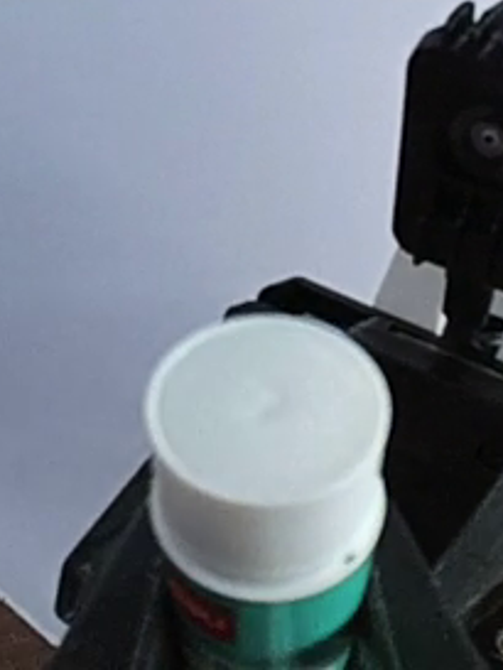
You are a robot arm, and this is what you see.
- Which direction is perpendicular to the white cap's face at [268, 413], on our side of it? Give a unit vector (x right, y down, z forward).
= [-0.02, -0.53, -0.85]
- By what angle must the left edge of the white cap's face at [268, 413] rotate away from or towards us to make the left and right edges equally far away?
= 0°.
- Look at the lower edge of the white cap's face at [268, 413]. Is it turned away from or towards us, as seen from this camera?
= Towards us.
